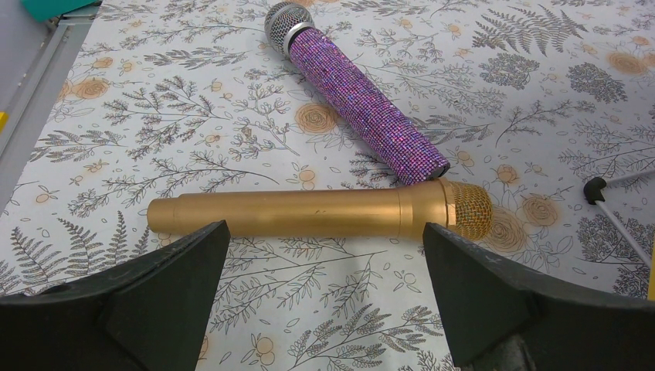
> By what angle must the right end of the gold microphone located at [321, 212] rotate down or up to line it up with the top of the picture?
turn it 1° down
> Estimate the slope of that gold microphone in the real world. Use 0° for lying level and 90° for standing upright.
5°
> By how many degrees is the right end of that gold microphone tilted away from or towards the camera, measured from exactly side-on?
6° towards
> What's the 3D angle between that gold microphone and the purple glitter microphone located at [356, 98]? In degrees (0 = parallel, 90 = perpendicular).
56°
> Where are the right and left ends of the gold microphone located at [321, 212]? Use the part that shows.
[491, 208] and [147, 216]
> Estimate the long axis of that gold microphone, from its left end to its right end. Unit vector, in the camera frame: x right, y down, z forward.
x=1.00, y=-0.03, z=-0.06
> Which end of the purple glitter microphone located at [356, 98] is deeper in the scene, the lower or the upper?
upper
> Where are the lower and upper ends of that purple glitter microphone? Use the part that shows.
[434, 181] and [270, 8]
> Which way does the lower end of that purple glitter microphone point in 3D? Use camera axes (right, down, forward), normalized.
x=0.56, y=0.73, z=-0.40
